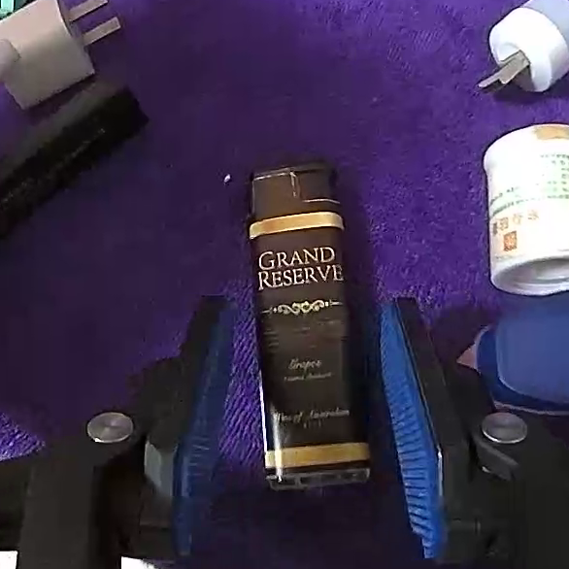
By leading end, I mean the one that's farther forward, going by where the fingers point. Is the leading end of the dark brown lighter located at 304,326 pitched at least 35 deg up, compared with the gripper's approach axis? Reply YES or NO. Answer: YES
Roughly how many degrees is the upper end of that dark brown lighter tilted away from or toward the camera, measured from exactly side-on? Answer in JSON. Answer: {"direction": "away", "degrees": 14}
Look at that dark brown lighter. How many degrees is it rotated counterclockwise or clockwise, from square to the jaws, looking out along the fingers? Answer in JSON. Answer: {"direction": "counterclockwise", "degrees": 6}
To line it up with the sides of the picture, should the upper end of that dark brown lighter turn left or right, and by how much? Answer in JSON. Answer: {"turn": "right", "degrees": 4}
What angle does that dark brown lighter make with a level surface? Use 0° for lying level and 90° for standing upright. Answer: 2 deg.
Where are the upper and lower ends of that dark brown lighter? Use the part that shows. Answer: 293,164 and 315,487
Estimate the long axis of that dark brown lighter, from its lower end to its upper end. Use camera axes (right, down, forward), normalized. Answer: (-0.05, -0.95, 0.30)
